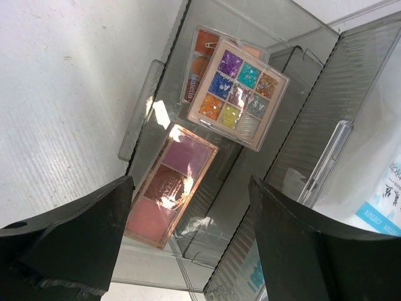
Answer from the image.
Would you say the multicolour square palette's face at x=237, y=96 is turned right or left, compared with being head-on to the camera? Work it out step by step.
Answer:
Normal (right, down, forward): x=0.27, y=0.14, z=-0.95
Result: Right.
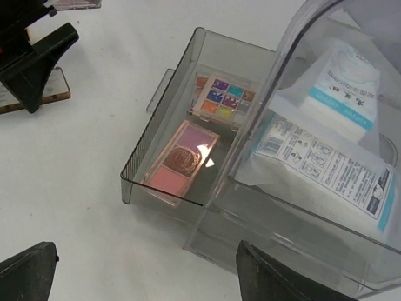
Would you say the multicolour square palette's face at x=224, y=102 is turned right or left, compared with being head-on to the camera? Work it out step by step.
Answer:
Normal (right, down, forward): x=0.16, y=-0.59, z=-0.79
Result: Right.
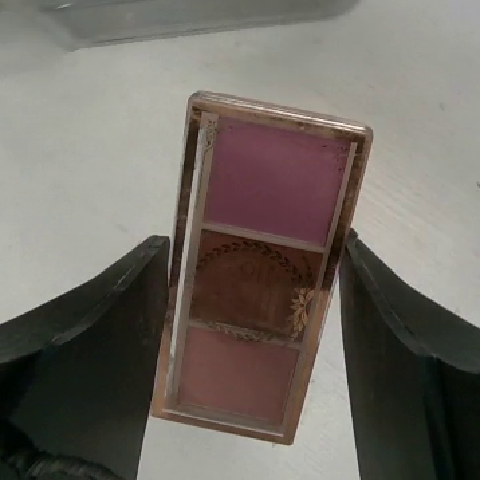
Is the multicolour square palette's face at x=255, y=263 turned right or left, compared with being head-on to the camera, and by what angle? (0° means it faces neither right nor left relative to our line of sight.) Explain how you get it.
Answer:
Normal (right, down, forward): x=-0.11, y=0.38, z=-0.92
Result: 5 degrees left.
